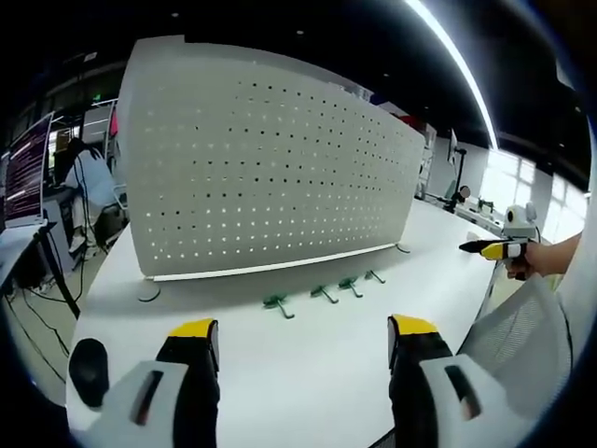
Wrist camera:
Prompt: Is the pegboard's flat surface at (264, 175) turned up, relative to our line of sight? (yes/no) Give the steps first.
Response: Normal (right, down, forward): [0.46, 0.38, -0.80]
Result: no

